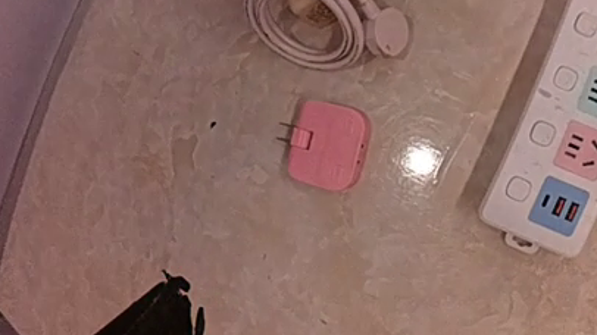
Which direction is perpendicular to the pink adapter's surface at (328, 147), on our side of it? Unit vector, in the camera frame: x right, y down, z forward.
(-0.38, 0.01, -0.92)
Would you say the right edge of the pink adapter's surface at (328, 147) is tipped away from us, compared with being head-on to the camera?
nope
